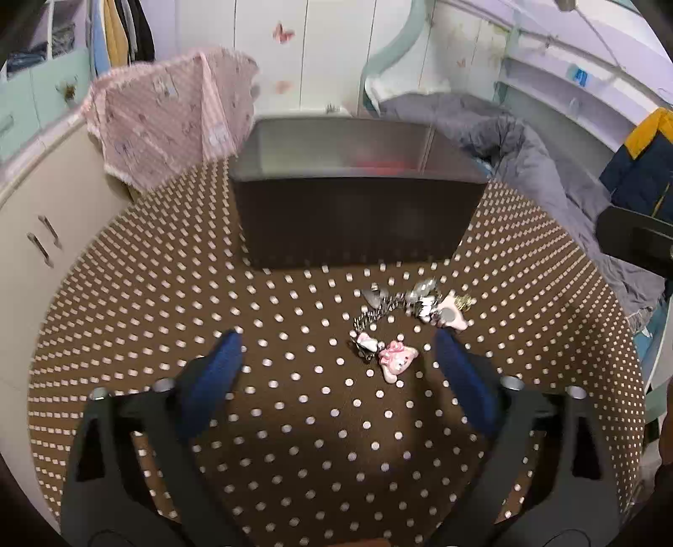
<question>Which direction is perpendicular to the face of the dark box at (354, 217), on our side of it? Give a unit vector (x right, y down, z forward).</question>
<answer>x=0.11, y=0.79, z=-0.61</answer>
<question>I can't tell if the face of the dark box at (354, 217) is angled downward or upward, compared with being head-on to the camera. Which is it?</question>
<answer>Down.</answer>
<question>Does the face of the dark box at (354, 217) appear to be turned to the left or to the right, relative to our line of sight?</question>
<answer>Right.</answer>
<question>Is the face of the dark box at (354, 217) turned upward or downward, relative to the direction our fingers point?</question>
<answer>Down.</answer>
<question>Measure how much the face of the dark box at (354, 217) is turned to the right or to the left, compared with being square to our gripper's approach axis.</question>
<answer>Right by 8°.</answer>
